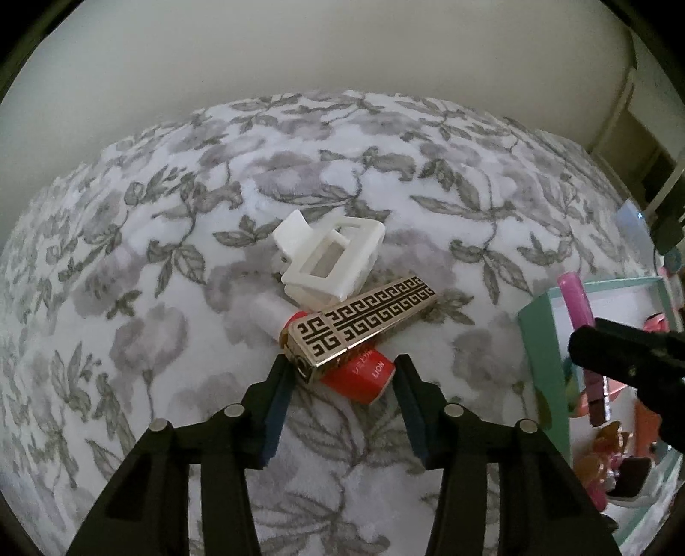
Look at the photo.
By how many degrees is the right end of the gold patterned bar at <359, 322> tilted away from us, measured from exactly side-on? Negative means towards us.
39
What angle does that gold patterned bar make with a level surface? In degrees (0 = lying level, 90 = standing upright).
21°
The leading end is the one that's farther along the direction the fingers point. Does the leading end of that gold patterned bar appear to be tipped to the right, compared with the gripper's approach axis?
yes
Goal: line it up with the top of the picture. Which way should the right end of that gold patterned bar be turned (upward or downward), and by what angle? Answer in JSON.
{"turn": "down", "degrees": 28}
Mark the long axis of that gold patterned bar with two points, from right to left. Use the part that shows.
<430, 284> and <288, 359>
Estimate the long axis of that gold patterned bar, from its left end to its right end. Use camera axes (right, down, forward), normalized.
x=0.76, y=-0.28, z=0.59
